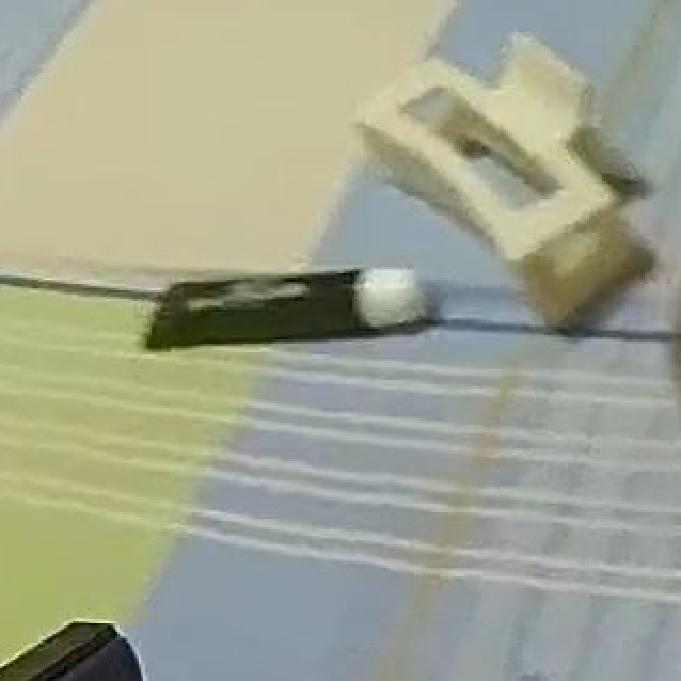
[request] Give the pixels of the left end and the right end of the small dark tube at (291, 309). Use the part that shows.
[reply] (142, 319) and (442, 298)
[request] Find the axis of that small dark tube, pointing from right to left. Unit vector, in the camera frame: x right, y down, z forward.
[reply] (-0.91, 0.06, 0.42)
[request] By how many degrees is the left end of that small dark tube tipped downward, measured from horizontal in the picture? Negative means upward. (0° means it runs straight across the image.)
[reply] 4
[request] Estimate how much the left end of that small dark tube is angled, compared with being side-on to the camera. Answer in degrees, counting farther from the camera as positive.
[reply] 27
